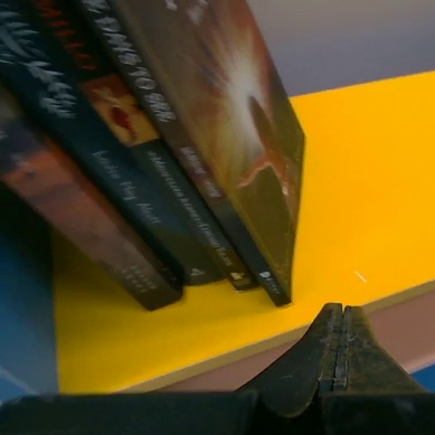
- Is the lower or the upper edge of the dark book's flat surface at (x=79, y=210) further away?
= Lower.
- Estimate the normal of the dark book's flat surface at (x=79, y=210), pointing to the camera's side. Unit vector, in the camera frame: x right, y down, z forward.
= [0.25, 0.61, -0.75]
